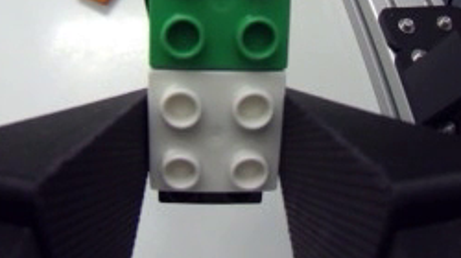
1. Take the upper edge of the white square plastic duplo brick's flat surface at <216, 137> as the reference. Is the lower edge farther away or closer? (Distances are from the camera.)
farther away
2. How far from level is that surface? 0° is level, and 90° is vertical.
42°
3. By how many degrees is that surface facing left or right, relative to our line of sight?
1° right
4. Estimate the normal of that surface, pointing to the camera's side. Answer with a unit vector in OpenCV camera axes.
[0.05, 0.33, -0.94]
